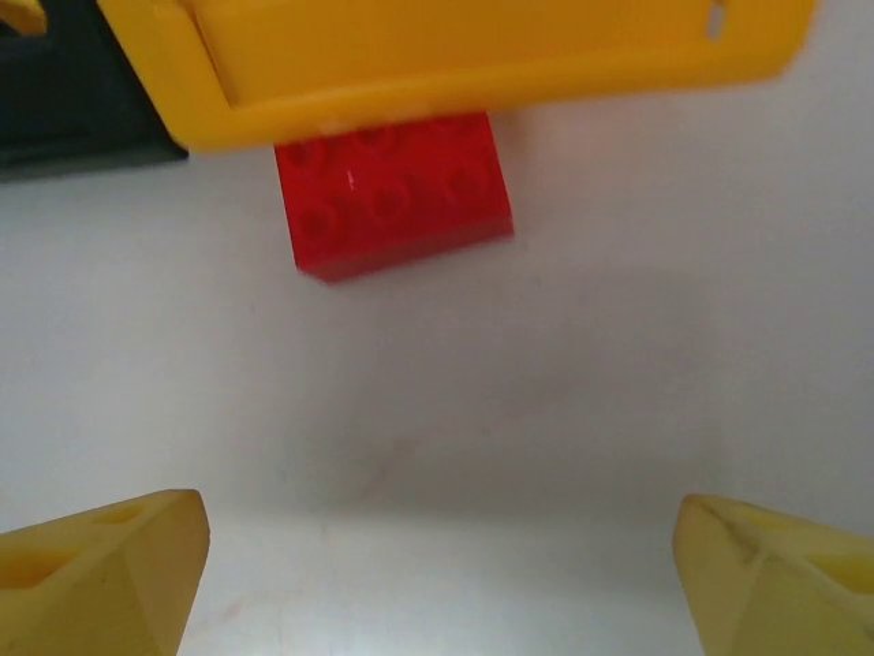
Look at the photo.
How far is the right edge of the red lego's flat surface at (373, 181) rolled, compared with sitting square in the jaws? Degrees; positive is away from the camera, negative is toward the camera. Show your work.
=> Normal (right, down, forward): x=-0.19, y=0.02, z=-0.98
Line between the fingertips: x=1.00, y=0.01, z=0.00
Result: -11
